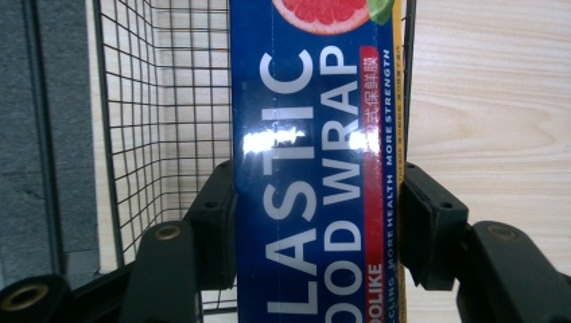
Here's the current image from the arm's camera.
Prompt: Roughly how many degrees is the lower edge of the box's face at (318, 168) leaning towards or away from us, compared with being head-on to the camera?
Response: away by 4 degrees

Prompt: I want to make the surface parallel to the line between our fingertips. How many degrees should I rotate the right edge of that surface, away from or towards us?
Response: turn it away from us by 3 degrees

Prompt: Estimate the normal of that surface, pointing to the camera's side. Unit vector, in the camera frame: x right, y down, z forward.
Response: (-0.05, 0.04, -1.00)

